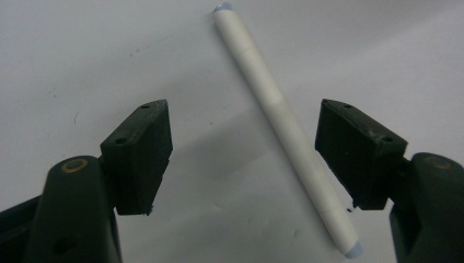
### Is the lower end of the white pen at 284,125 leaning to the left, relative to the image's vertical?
no

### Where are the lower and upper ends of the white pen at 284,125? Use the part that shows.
356,257 and 218,5

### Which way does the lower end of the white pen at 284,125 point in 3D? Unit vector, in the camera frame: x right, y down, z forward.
(0.48, 0.88, -0.03)

